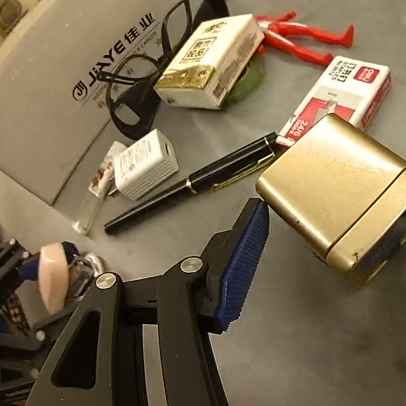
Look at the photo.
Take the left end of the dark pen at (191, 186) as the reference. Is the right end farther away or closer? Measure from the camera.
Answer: Closer.
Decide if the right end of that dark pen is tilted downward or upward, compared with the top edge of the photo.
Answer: Up.
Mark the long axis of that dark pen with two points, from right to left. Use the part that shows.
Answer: (281, 144) and (103, 229)
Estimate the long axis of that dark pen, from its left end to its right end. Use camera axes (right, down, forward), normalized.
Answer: (0.84, -0.39, -0.38)
